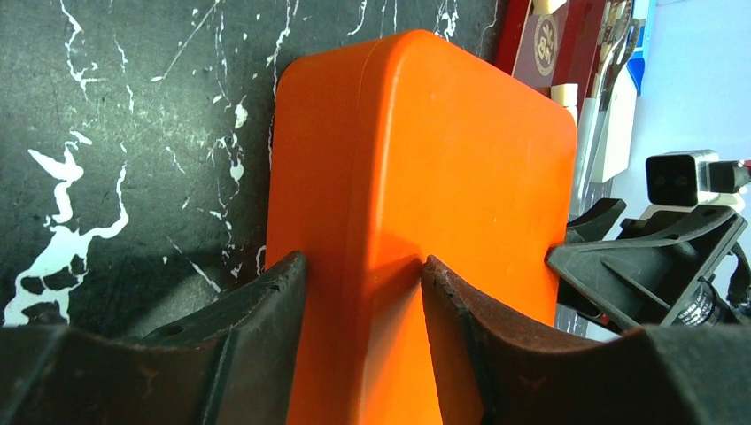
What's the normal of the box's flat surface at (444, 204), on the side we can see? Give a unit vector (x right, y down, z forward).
(0.71, 0.12, -0.69)

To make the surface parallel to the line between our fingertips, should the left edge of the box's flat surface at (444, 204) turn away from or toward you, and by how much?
turn it 44 degrees away from me

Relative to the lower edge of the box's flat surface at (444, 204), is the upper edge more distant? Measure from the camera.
no

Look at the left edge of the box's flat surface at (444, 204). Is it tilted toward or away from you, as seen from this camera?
toward

